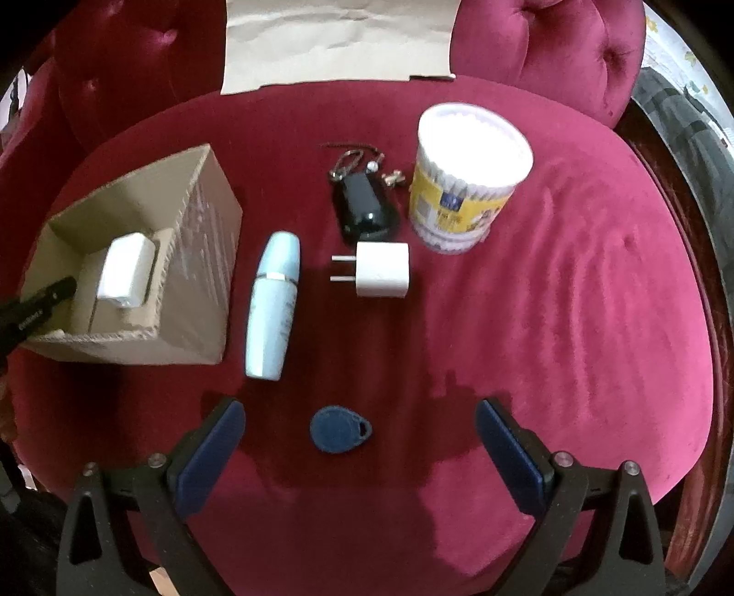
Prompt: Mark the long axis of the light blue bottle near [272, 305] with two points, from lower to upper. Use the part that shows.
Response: [262, 379] and [286, 231]

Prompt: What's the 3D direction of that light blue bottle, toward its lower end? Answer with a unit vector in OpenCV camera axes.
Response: x=-0.06, y=0.94, z=-0.33

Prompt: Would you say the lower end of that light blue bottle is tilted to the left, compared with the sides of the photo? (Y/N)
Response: Y

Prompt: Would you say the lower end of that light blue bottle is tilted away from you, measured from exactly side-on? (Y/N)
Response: N

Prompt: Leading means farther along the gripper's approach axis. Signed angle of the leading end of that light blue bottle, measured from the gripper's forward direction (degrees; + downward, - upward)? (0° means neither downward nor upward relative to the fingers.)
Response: -60

